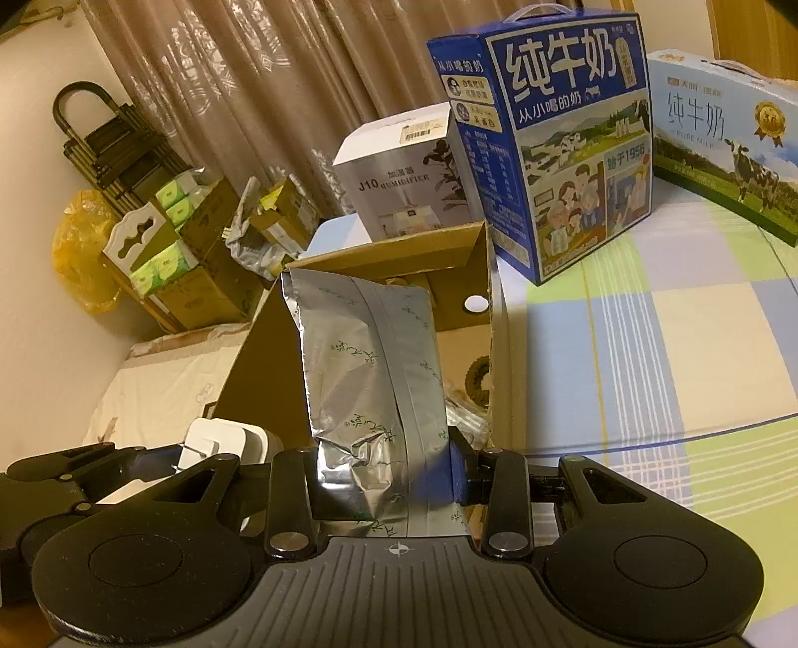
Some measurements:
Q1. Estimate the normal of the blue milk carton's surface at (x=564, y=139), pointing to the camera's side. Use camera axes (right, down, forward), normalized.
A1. x=0.36, y=0.57, z=-0.73

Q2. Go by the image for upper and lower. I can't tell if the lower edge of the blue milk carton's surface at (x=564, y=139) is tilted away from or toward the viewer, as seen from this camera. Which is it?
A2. Away from the viewer

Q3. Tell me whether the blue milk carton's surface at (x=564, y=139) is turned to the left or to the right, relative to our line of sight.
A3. To the right

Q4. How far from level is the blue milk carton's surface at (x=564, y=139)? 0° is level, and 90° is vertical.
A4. 89 deg

